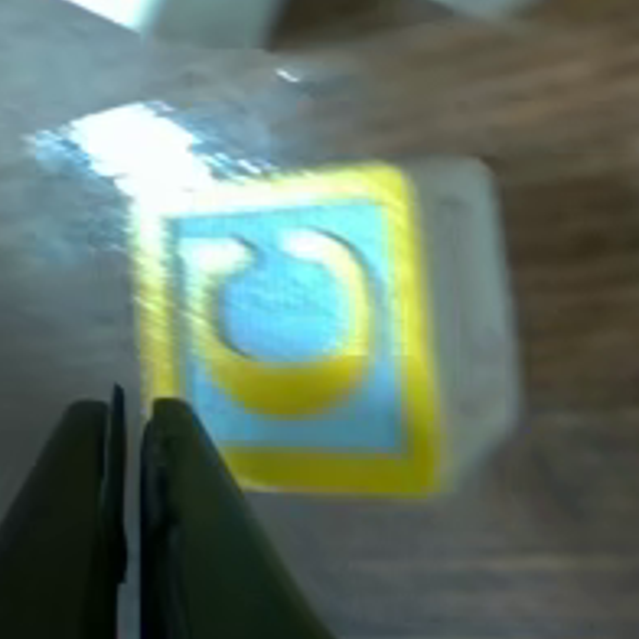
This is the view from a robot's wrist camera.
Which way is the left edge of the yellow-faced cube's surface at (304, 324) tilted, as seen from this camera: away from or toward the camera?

away from the camera

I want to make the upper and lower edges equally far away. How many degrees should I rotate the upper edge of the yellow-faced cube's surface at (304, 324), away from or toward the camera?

turn it away from the camera by 7 degrees

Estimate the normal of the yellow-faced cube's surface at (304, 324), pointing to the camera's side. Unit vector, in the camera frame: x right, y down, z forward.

[-0.40, 0.11, -0.91]

